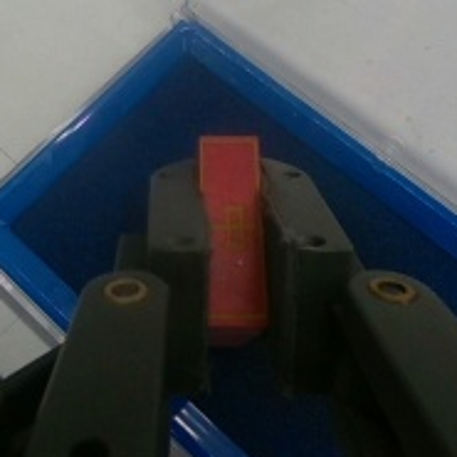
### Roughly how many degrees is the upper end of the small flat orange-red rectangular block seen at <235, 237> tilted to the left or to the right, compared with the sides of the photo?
left by 3 deg

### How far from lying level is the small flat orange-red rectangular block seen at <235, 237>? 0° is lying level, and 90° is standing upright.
1 deg

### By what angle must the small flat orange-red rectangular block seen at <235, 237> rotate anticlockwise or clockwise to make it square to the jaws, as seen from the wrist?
turn it clockwise by 1 deg

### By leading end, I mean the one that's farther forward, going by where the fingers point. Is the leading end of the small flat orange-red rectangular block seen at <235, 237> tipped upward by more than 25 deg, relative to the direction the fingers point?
yes

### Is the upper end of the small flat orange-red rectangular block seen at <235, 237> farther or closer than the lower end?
farther

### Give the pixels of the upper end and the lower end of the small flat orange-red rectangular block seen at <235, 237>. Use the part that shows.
<230, 135> and <241, 344>

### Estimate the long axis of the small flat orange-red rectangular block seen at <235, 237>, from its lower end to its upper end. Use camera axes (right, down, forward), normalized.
[-0.04, -0.96, 0.29]

